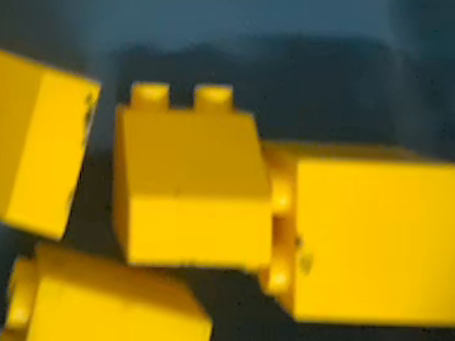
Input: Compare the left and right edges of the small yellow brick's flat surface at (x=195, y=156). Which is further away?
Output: The right edge
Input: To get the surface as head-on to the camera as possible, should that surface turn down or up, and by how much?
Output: Turn it 38 deg down
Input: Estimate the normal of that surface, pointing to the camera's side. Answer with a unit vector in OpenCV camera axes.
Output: [0.20, -0.60, -0.78]
